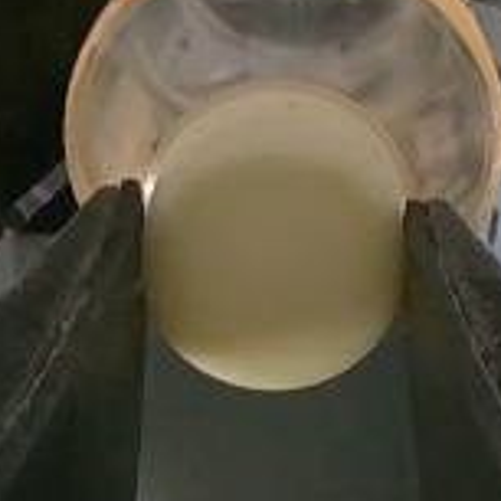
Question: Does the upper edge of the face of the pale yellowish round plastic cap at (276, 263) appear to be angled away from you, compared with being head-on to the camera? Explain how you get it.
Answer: Normal (right, down, forward): [0.03, 0.40, -0.92]
Result: No.

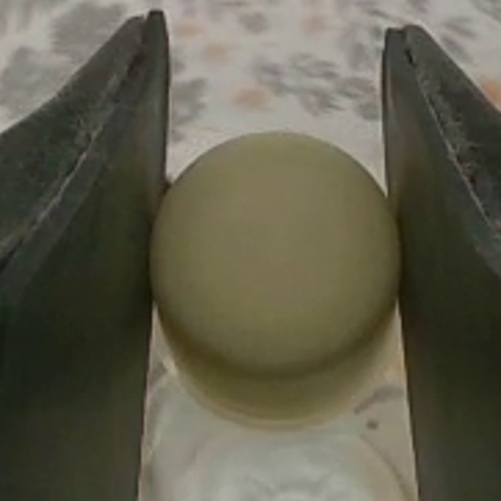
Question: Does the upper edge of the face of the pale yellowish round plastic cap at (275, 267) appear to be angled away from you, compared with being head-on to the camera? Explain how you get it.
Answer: Normal (right, down, forward): [-0.12, -0.20, -0.97]
Result: Yes.

